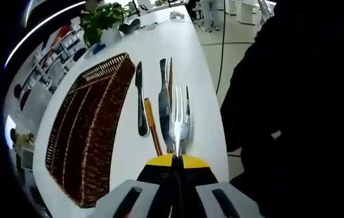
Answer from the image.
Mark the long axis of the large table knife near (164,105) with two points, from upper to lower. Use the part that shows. (163,58) and (167,152)
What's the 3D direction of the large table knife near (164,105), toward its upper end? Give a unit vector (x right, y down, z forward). [-0.07, -0.80, 0.59]
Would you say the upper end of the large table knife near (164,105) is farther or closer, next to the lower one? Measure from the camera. farther
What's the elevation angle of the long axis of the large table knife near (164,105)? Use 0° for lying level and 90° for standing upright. 2 deg
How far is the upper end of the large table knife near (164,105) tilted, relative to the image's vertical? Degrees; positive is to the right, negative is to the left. -2
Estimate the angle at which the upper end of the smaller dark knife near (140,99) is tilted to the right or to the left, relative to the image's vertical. 5 deg to the left
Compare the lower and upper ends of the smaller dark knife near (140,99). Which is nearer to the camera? the lower end
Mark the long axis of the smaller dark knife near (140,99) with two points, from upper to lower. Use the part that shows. (138,62) and (145,136)
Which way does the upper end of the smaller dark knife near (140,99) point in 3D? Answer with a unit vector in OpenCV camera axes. [-0.26, -0.78, 0.58]
